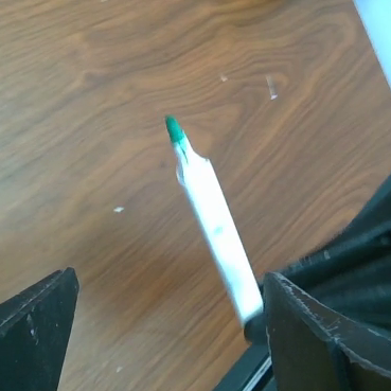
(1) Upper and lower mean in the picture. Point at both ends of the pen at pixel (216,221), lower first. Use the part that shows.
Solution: (260,331) and (172,114)
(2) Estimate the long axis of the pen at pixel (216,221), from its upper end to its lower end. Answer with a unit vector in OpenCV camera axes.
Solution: (0.34, 0.80, 0.50)
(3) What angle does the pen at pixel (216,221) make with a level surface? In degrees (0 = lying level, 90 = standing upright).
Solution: 19 degrees
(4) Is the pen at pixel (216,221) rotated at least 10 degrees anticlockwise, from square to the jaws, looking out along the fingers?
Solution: yes
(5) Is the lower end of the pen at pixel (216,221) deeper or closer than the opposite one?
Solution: deeper
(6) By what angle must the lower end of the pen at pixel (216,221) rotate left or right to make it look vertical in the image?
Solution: turn it 22 degrees left
